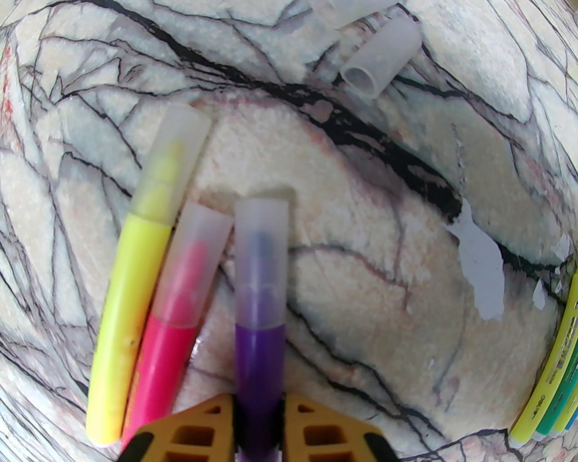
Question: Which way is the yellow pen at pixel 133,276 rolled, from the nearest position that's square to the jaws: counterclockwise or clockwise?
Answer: Clockwise

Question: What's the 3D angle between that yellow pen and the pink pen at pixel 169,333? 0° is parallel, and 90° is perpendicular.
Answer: 4°

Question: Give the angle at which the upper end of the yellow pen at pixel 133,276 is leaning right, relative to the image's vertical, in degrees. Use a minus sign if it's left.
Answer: 16

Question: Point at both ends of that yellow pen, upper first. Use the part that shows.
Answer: 195,109 and 101,445

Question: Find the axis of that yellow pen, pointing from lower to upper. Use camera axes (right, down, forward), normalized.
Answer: x=0.32, y=-0.94, z=0.08

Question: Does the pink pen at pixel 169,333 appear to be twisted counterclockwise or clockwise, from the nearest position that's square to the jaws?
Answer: Clockwise

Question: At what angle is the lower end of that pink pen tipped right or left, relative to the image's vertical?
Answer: Left by 18°

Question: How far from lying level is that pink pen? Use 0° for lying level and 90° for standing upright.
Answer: 1°

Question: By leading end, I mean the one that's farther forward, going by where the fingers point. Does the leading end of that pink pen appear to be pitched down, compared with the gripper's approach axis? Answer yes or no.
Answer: No

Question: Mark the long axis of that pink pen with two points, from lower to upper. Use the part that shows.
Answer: 135,452 and 213,209

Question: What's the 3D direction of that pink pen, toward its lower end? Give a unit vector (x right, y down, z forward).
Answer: x=-0.36, y=0.93, z=-0.03

